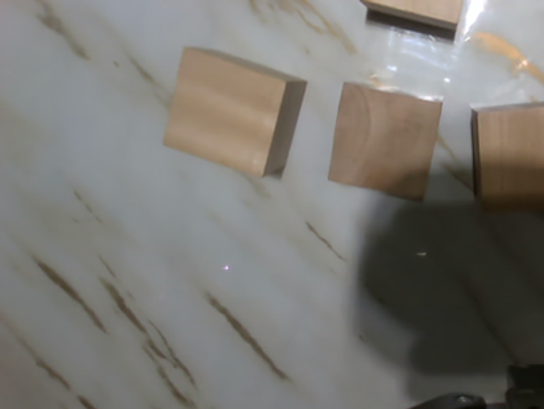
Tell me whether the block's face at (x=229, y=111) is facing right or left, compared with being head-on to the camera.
Left.

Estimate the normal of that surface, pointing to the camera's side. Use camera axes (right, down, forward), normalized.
[-0.24, 0.20, -0.95]

